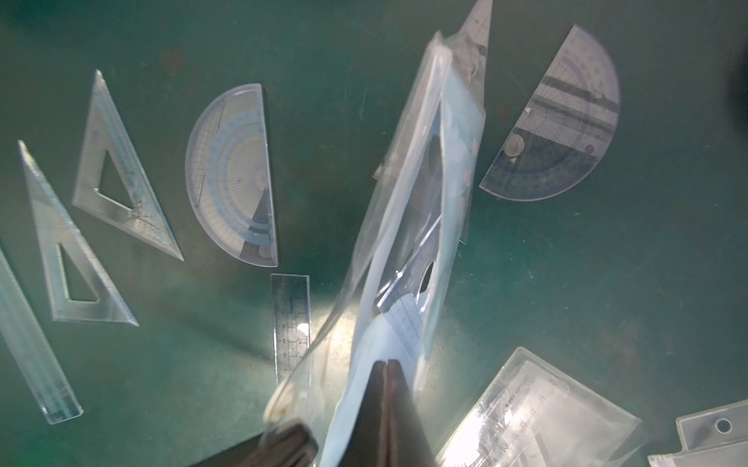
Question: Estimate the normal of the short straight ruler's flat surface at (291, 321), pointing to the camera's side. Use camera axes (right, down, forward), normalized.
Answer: [-0.15, 0.16, -0.98]

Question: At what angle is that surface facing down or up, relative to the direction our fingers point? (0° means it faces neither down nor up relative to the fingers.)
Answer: up by 18°

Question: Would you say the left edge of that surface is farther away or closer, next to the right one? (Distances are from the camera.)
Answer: farther away

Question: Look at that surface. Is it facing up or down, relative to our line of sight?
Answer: down

